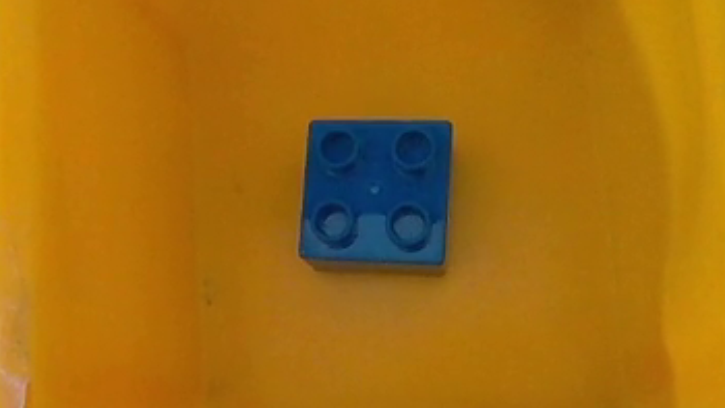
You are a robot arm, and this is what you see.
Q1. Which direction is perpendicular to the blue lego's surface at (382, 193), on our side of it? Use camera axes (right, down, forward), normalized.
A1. [-0.06, -0.16, -0.99]

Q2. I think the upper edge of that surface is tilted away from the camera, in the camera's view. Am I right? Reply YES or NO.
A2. YES

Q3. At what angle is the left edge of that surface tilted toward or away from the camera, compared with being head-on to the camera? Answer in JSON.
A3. {"direction": "away", "degrees": 2}

